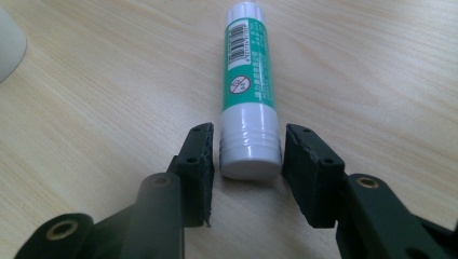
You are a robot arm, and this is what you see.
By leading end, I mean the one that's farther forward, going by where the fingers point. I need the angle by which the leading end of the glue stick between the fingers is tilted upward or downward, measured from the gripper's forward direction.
45° up
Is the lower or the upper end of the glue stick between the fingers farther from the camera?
upper
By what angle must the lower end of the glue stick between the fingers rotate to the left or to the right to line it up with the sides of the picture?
turn it 2° left
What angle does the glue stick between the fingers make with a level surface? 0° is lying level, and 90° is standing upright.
1°
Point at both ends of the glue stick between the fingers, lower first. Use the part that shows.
(252, 179) and (244, 2)
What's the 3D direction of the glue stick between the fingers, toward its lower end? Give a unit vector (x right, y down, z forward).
[0.00, 0.89, -0.46]
